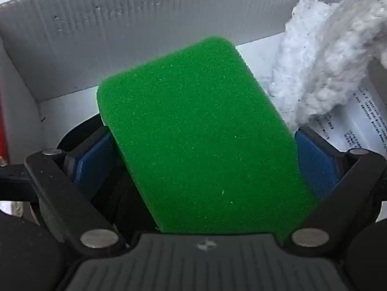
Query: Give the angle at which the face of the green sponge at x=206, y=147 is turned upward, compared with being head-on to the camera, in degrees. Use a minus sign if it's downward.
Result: 14
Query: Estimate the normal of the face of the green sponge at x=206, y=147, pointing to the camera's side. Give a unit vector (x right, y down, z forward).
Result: x=0.08, y=-0.24, z=-0.97
